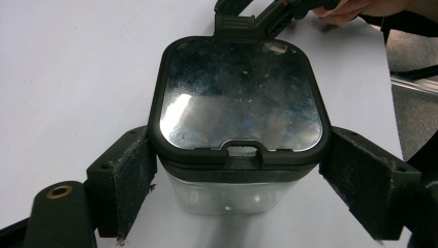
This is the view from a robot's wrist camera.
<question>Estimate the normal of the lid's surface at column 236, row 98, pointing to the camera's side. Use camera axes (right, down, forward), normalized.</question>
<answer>[0.04, -0.50, -0.87]</answer>
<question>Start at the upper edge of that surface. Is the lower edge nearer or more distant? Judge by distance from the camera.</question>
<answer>nearer</answer>
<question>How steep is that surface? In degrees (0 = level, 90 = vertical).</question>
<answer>2°</answer>
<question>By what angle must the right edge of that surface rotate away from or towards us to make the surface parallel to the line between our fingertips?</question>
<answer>turn it towards us by 2°</answer>
